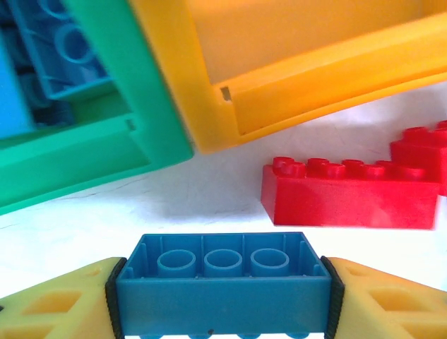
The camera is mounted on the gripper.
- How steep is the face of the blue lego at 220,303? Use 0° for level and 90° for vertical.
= 3°
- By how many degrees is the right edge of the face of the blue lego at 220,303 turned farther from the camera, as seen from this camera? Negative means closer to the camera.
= -1
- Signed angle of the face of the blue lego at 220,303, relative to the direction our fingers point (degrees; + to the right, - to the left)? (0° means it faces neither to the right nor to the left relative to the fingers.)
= -1
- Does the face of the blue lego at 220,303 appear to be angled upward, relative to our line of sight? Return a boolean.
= False
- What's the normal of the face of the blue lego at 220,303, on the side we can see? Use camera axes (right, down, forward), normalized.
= (0.00, 0.17, -0.99)
